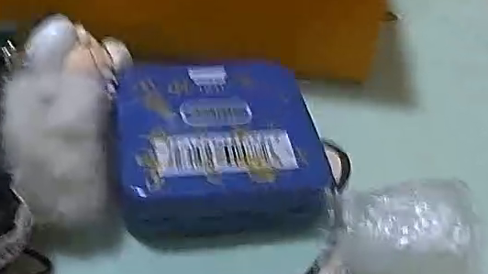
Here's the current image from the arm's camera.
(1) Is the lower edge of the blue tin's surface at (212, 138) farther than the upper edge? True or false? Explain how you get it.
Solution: Normal (right, down, forward): (0.11, -0.72, -0.69)
Result: False
